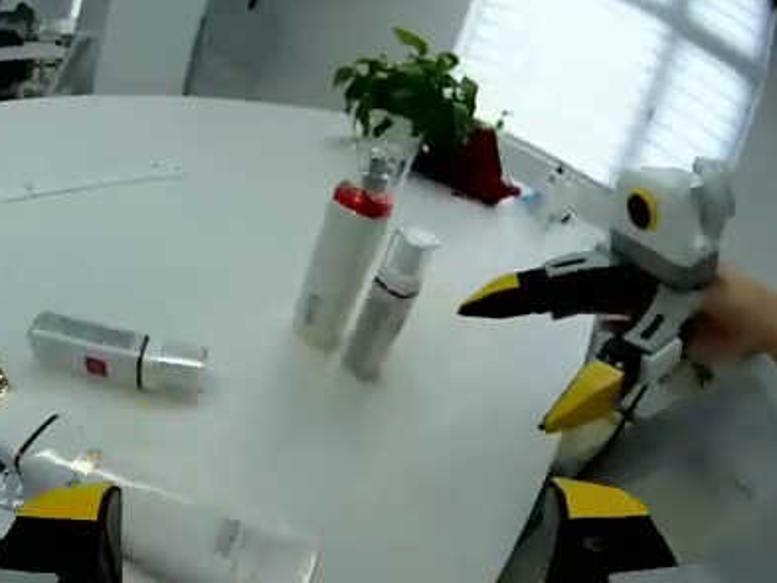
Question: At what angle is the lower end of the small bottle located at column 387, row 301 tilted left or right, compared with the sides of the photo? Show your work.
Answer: Ends: lower column 356, row 375; upper column 418, row 227
Result: 23 degrees left

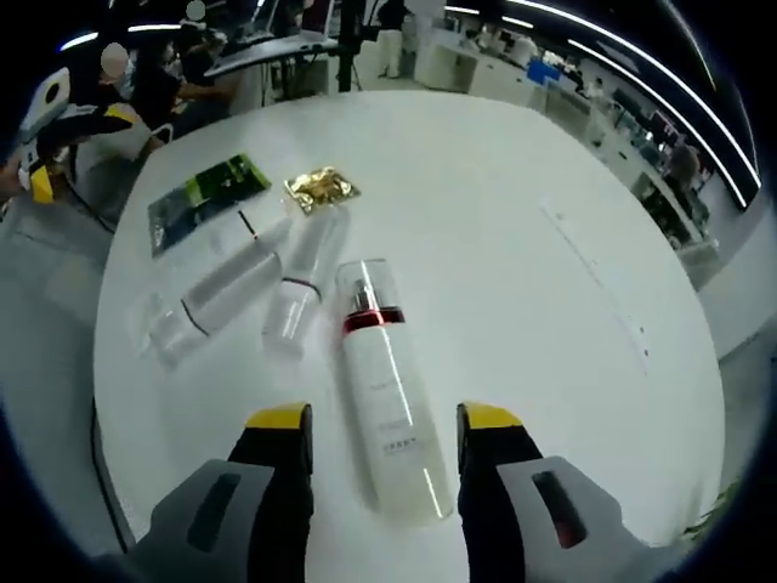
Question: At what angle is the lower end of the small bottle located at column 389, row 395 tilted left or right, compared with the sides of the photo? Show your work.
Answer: Ends: lower column 418, row 526; upper column 363, row 260
Result: 12 degrees right

